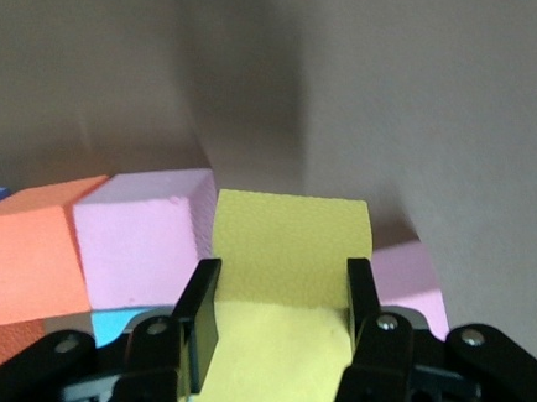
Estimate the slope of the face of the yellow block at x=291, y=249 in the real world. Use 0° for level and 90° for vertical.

69°

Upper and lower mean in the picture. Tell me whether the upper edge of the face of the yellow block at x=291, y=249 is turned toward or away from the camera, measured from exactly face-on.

away from the camera

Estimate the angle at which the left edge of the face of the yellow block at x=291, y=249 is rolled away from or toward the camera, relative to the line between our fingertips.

7° toward the camera

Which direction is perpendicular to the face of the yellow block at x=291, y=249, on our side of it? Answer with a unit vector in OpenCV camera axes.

x=0.06, y=-0.76, z=-0.65

